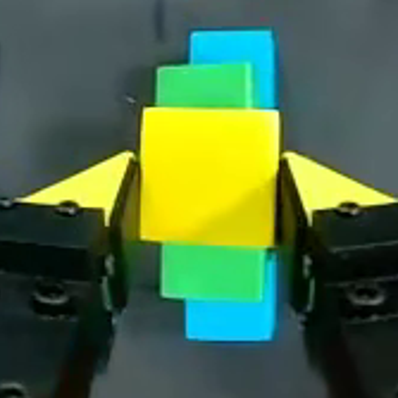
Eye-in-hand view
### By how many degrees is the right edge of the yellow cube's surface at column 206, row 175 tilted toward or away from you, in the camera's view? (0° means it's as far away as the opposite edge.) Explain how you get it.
Normal (right, down, forward): (-0.15, 0.10, -0.98)
Result: Toward me by 8°

